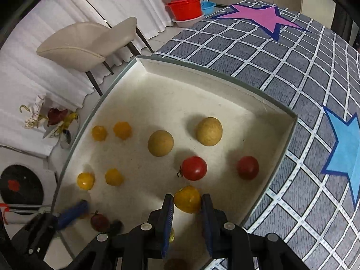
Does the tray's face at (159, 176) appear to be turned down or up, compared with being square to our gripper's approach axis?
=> Up.
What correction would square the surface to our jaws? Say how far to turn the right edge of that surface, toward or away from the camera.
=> Turn it away from the camera by 15 degrees.
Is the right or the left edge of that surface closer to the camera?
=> The right edge.
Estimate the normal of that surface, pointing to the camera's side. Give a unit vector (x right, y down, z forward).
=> (-0.29, -0.37, -0.88)
